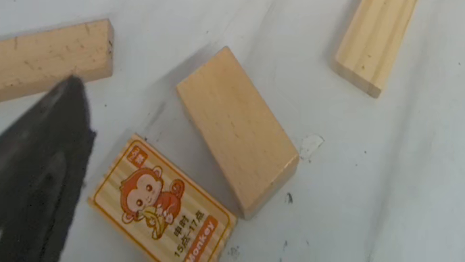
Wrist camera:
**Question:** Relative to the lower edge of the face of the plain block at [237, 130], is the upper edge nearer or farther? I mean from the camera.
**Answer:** Farther.

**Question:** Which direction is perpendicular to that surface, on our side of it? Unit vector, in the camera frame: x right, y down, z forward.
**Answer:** [-0.04, -0.25, -0.97]

